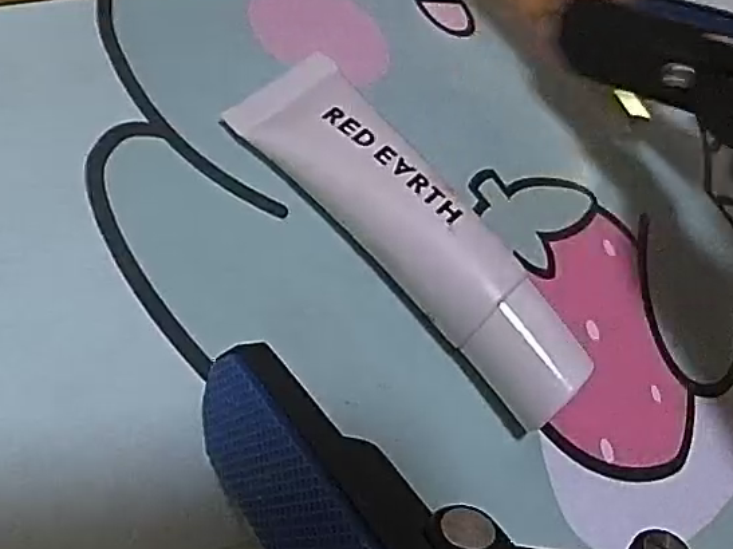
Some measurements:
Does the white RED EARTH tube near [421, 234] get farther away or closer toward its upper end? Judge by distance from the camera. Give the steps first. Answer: Ends: upper [255, 75]; lower [570, 402]
Axis, lower to upper (right, down, forward): (-0.69, -0.70, 0.20)
Result: Farther away
